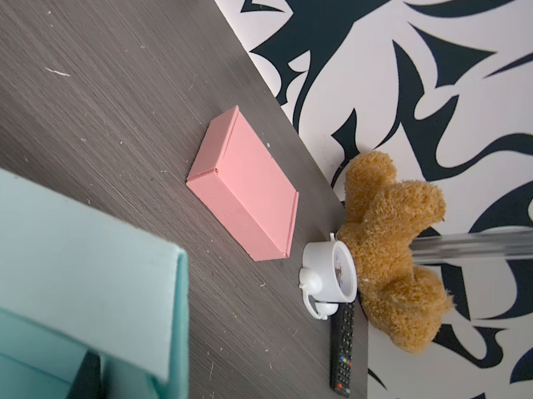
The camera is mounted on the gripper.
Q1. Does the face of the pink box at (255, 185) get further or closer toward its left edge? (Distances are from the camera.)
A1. closer

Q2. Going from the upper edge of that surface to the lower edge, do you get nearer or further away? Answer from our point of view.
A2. nearer

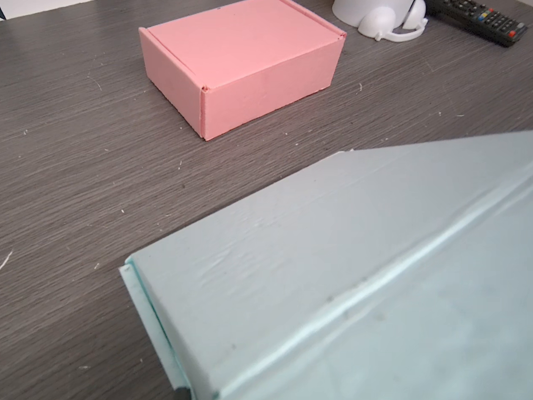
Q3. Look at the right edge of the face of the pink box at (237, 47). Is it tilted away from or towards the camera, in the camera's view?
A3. away

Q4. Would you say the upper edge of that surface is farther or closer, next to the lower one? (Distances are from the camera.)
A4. farther

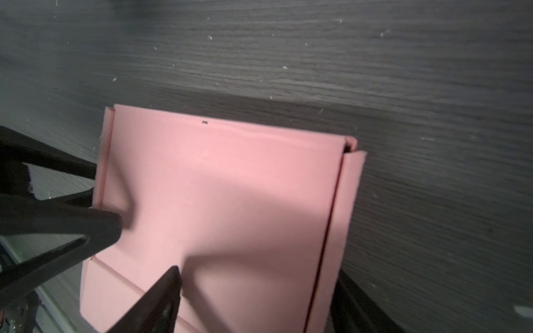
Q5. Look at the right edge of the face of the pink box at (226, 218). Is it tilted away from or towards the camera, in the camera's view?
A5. towards

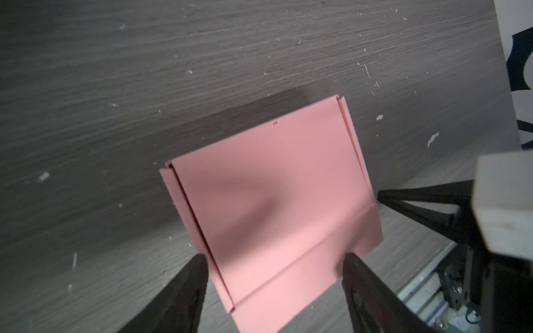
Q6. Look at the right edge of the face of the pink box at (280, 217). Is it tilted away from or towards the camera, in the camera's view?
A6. away

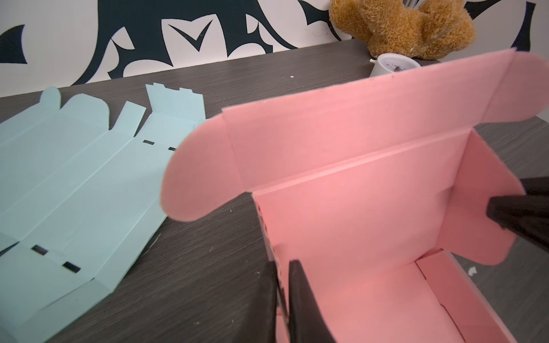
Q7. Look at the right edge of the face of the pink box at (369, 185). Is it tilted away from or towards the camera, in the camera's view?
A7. away

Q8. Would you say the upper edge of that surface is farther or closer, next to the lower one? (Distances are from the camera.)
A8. closer

